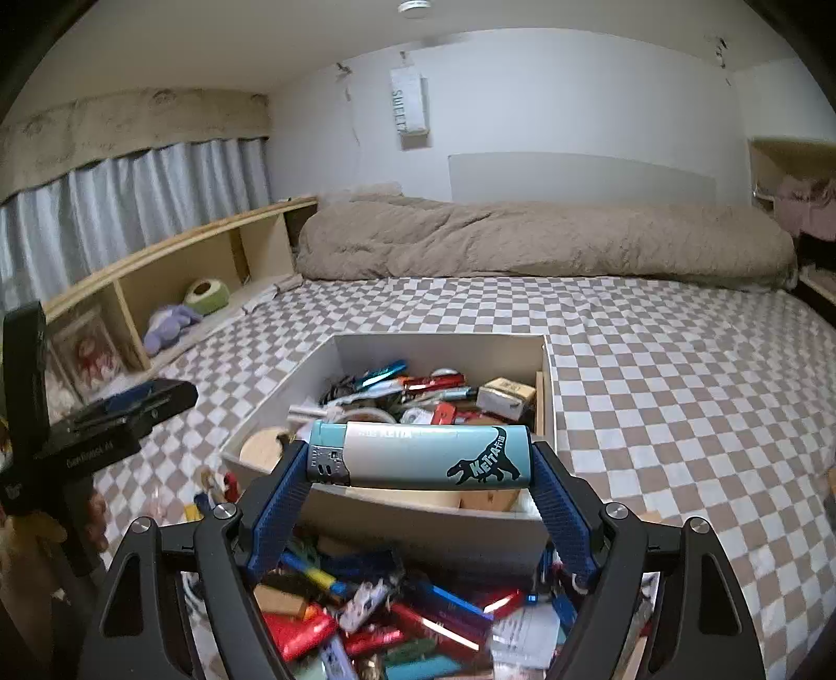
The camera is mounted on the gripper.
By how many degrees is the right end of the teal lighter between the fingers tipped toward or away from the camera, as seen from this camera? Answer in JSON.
{"direction": "toward", "degrees": 4}
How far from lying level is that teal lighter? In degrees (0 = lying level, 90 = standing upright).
4°
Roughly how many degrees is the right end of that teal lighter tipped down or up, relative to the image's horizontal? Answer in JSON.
{"direction": "down", "degrees": 1}
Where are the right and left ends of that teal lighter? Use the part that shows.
x=531, y=457 and x=308, y=452
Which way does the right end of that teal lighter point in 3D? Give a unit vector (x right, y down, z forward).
x=1.00, y=0.00, z=-0.08
